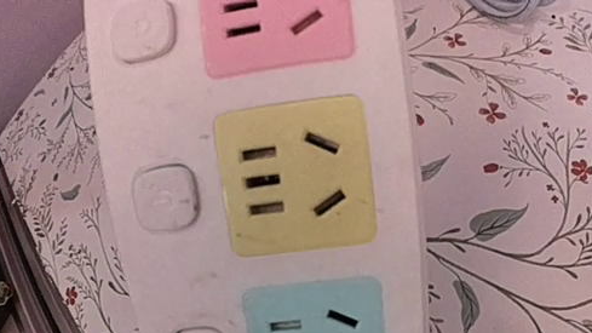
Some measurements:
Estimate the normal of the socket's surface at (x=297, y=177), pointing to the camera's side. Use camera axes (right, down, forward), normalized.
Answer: (-0.11, 0.04, -0.99)
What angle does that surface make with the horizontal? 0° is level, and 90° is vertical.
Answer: 36°
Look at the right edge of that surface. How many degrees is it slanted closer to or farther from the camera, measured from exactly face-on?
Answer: 6° closer
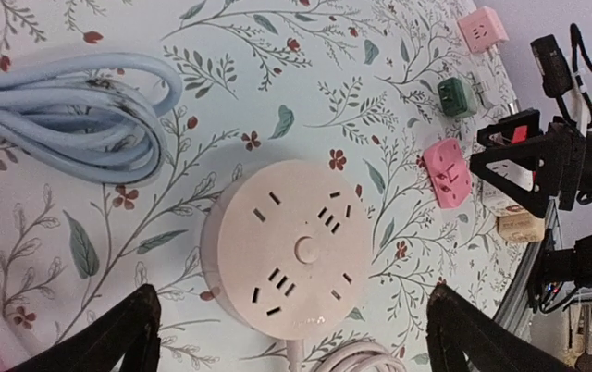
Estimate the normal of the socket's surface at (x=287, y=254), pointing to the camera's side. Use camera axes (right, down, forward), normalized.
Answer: (0.52, -0.15, -0.84)
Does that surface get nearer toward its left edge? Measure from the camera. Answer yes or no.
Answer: yes
